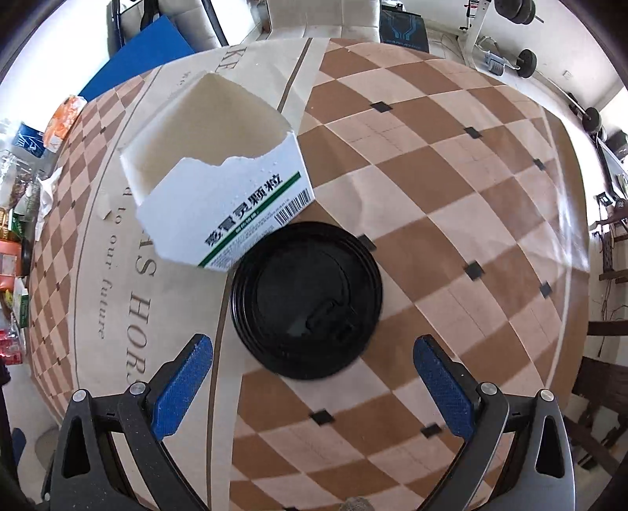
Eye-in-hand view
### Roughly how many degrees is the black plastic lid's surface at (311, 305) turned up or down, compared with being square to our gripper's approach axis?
up by 21 degrees

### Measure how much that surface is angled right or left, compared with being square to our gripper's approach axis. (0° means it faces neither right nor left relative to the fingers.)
left by 8 degrees

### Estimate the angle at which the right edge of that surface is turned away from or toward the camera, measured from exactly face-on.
toward the camera by 8 degrees

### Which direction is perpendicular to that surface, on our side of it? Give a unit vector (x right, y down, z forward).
(-0.13, -0.15, -0.98)

